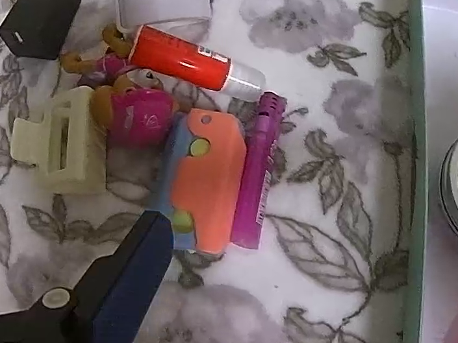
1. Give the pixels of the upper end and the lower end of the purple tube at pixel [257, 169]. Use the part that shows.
[273, 92] and [241, 247]
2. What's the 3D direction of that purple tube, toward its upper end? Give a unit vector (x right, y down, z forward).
(0.22, -0.94, 0.27)
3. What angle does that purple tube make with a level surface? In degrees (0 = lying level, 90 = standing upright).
0 degrees
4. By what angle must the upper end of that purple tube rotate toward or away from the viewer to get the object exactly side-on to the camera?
turn it 17 degrees toward the viewer
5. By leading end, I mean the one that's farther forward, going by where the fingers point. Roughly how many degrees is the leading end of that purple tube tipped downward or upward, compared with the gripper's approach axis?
48 degrees up
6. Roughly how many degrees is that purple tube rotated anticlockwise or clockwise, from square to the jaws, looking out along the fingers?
11 degrees clockwise
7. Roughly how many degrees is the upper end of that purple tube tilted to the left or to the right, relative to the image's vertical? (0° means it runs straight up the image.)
11 degrees right
